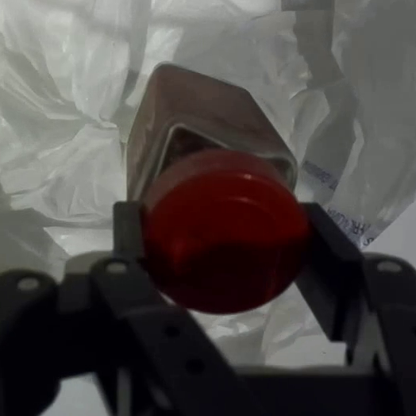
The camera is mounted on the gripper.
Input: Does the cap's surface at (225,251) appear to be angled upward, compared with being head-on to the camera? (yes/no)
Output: No.
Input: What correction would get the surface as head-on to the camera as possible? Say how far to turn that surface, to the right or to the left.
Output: Turn it 13° to the left.
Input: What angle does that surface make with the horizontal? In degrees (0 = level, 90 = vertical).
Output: 13°.
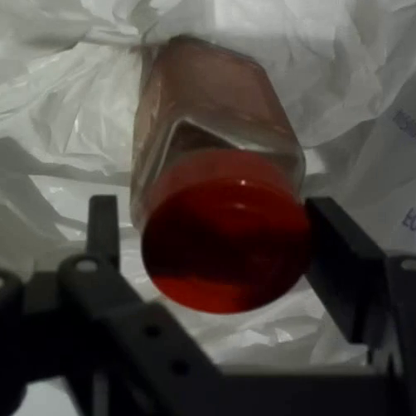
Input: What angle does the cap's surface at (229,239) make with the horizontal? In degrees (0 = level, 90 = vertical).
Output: 9°.
